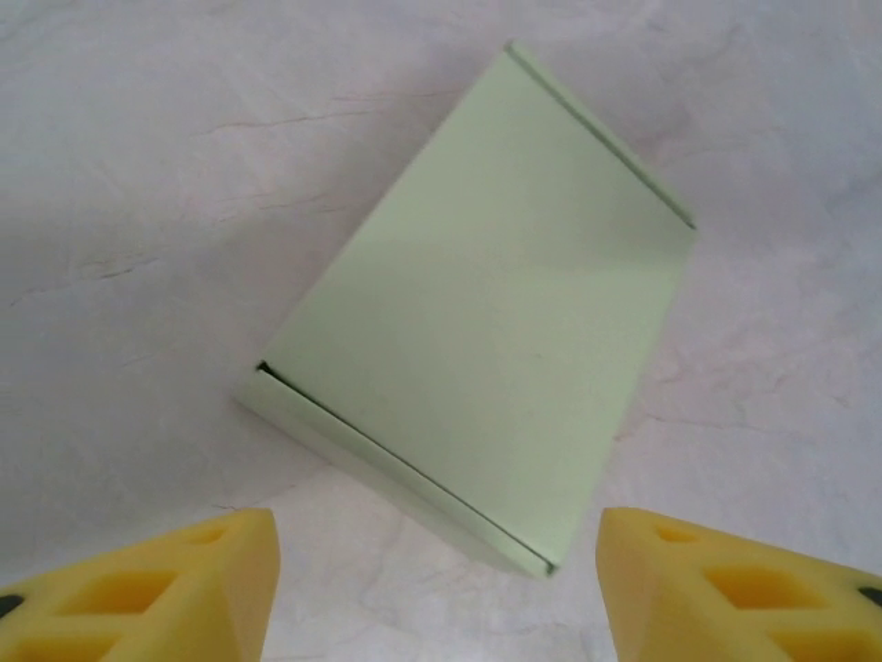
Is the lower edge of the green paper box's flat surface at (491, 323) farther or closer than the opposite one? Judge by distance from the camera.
closer
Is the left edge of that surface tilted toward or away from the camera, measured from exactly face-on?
toward
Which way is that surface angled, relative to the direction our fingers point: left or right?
right
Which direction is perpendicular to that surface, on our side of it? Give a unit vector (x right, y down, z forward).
[0.42, -0.22, -0.88]
